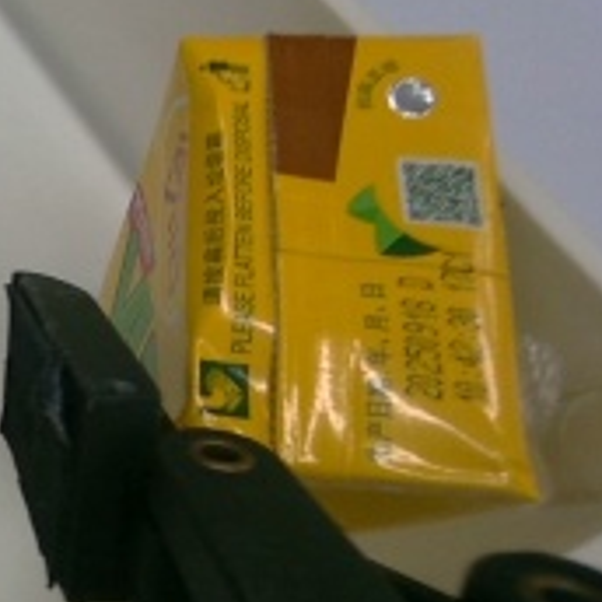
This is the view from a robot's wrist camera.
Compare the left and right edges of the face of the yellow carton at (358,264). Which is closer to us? Left
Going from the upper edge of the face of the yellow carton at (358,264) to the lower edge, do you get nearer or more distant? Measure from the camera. Nearer
